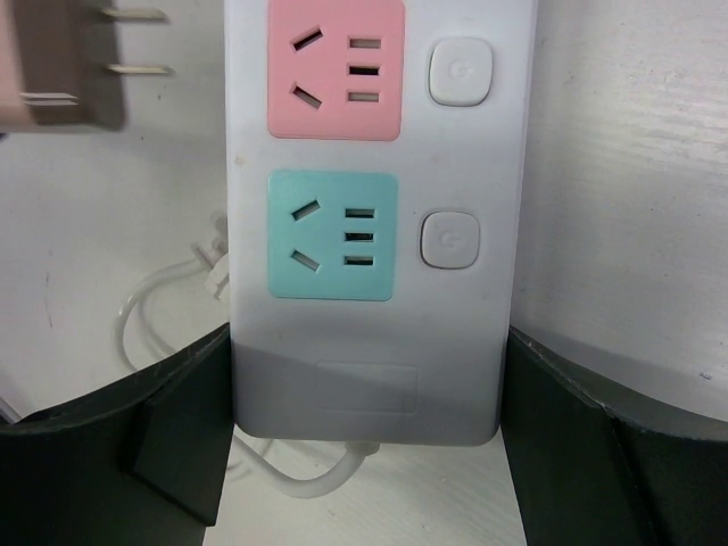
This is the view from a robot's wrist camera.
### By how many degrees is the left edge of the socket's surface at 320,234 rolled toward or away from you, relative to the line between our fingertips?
1° away

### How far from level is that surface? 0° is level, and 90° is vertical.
30°

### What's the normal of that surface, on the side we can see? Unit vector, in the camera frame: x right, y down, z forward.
[-0.04, 0.14, -0.99]

